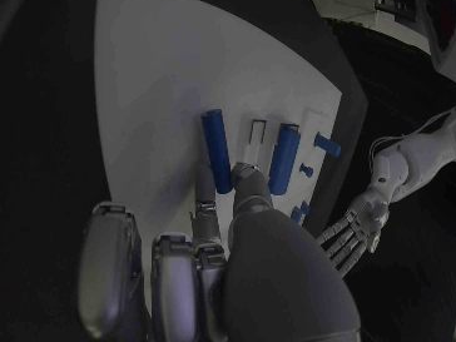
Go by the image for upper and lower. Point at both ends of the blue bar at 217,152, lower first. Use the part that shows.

224,193 and 210,110

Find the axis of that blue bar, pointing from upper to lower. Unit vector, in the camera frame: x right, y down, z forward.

[0.16, 0.85, 0.50]

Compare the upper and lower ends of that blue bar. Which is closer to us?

upper

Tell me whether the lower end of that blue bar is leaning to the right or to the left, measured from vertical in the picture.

right

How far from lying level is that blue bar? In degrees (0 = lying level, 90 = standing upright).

3°

